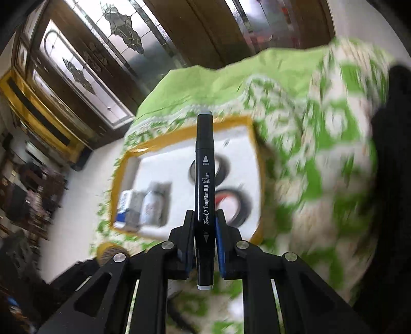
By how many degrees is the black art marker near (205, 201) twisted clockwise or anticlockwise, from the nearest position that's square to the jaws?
1 degree anticlockwise
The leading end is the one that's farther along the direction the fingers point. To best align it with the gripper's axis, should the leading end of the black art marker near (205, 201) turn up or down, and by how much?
Turn it 62 degrees down
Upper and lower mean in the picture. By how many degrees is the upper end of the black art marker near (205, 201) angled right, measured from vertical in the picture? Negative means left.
0
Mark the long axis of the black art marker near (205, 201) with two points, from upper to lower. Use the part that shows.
(204, 111) and (205, 289)
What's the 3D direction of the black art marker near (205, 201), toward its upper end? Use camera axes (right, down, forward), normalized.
x=-0.01, y=-0.97, z=0.26
